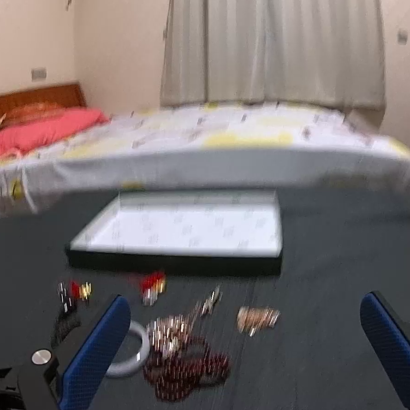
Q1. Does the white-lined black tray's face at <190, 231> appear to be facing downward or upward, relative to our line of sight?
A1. up

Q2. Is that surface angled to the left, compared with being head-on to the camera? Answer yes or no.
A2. yes

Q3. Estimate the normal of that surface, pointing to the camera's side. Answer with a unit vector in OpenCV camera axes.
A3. x=-0.10, y=-0.90, z=-0.42

